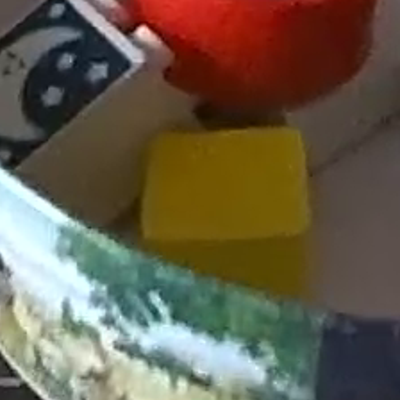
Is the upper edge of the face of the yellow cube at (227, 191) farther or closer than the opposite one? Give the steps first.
Normal (right, down, forward): (0.03, -0.64, -0.77)
Result: farther
